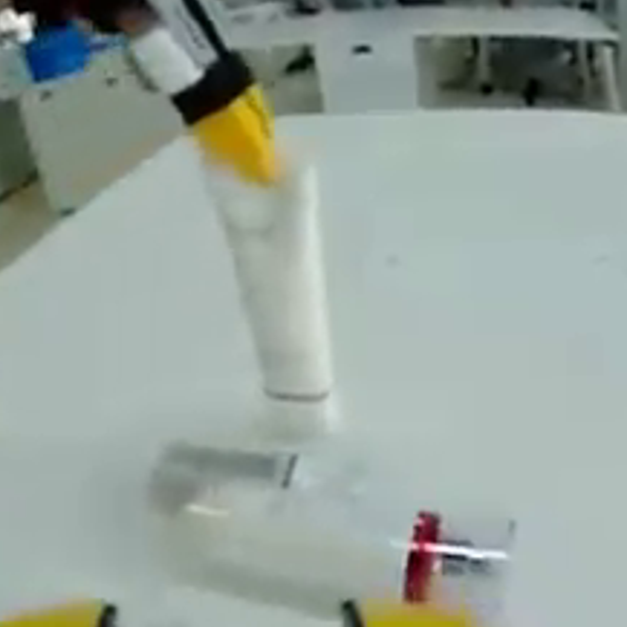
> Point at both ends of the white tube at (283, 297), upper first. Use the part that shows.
(260, 159) and (303, 435)
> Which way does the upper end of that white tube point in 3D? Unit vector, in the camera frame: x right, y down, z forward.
[-0.10, -0.84, -0.53]
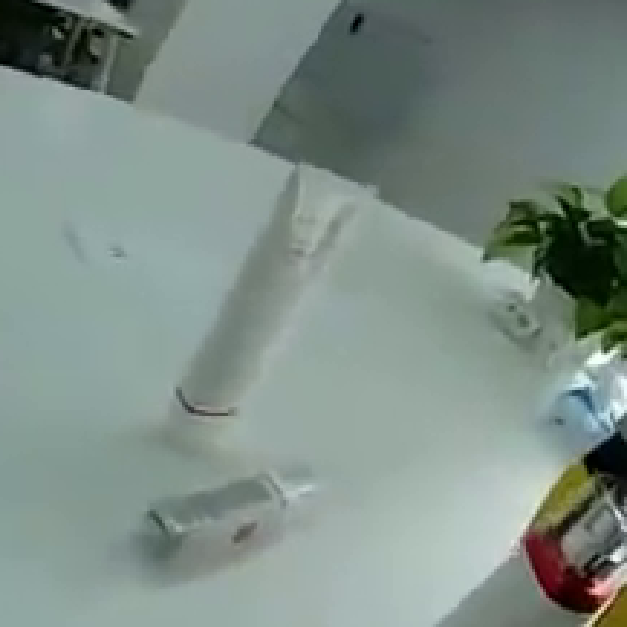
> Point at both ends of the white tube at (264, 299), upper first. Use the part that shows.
(338, 172) and (194, 428)
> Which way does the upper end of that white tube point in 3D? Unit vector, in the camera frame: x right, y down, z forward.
[0.48, -0.80, -0.36]
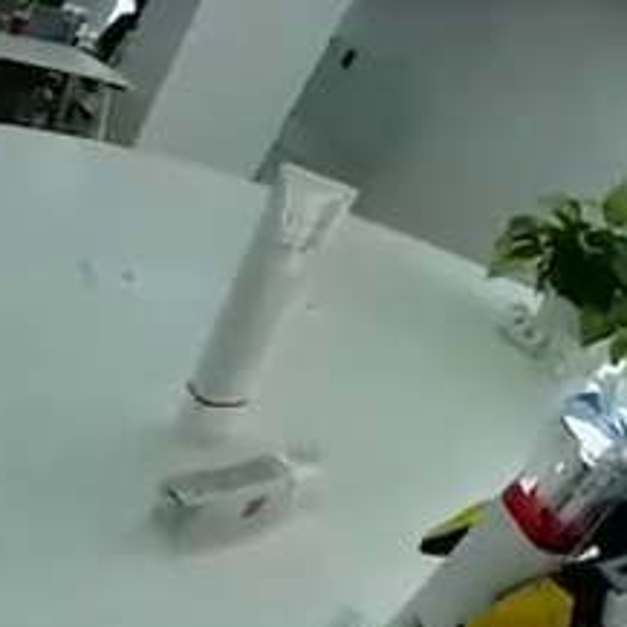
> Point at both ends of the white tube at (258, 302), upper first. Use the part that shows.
(320, 173) and (200, 433)
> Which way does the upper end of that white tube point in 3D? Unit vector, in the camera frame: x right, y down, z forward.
[0.42, -0.85, -0.32]
